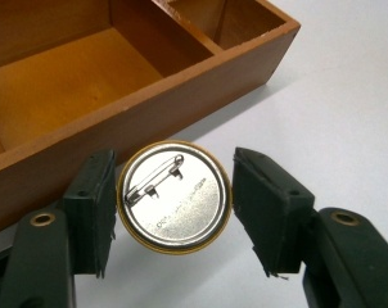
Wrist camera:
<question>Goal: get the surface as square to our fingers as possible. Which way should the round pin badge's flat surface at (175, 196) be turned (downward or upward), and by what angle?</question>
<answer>Turn it downward by 33°</answer>
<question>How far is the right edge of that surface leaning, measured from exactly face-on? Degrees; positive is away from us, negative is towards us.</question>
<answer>6</answer>
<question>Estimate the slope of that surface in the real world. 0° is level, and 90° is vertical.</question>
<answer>15°</answer>
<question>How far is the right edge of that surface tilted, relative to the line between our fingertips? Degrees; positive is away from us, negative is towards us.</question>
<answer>0</answer>
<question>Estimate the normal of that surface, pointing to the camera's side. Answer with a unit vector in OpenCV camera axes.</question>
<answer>x=0.16, y=-0.27, z=-0.95</answer>
